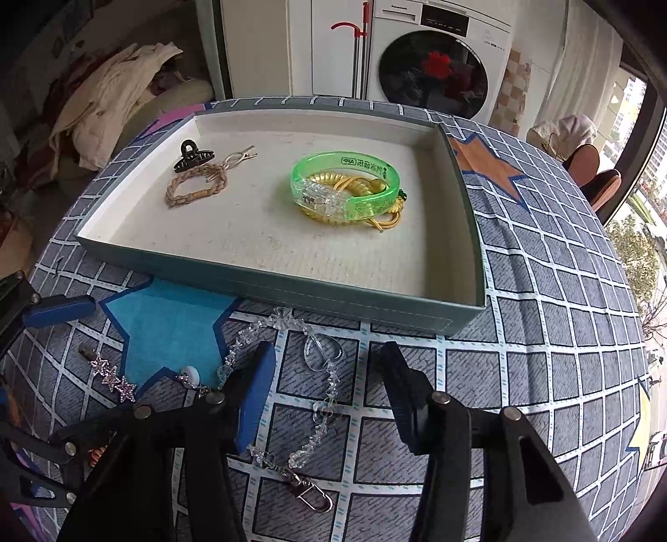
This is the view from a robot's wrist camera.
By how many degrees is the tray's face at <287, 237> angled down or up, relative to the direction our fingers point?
45° up
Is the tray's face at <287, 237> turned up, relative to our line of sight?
yes
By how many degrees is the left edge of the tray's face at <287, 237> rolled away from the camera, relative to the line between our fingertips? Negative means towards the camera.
0
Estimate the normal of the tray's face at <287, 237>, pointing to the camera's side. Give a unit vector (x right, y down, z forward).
x=0.03, y=-0.55, z=-0.83
